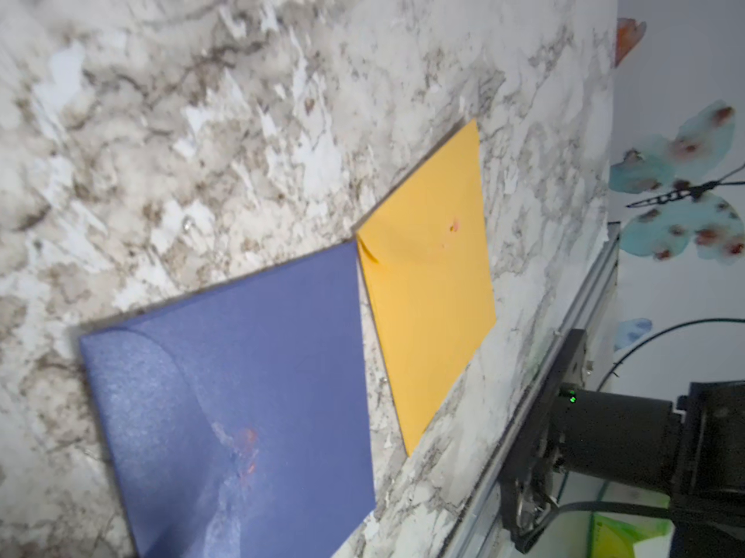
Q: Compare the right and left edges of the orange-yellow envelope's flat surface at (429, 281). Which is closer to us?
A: Left
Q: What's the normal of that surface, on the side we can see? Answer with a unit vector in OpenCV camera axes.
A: x=0.88, y=0.00, z=-0.48
